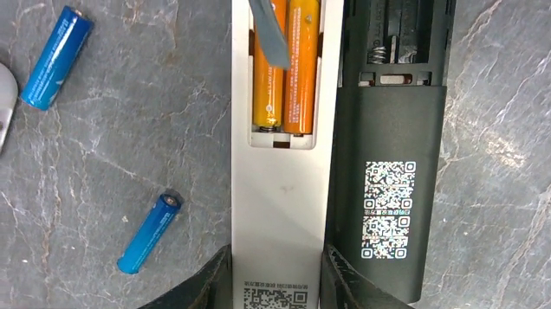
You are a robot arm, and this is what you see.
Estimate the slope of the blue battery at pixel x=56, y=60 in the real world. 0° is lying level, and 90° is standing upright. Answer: 0°.
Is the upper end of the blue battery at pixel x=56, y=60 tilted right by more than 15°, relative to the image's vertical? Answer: Yes.
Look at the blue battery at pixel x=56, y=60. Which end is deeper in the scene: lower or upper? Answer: The lower end.
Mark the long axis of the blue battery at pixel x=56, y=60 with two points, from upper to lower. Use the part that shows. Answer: x=80, y=13 and x=33, y=106
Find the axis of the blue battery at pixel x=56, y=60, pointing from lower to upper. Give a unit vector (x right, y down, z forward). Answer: (0.62, -0.76, -0.19)
